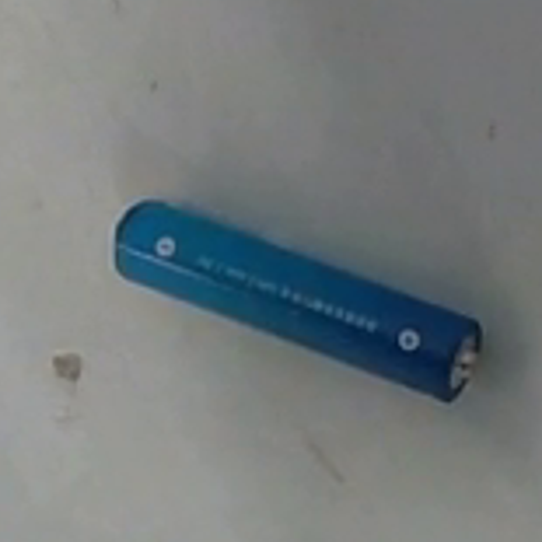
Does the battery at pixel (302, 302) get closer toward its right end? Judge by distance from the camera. Yes
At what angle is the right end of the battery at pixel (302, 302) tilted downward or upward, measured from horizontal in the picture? 21 degrees down
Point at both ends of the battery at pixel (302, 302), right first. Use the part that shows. (474, 370) and (116, 230)
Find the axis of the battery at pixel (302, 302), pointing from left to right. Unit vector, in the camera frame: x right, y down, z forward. (0.84, 0.32, -0.43)
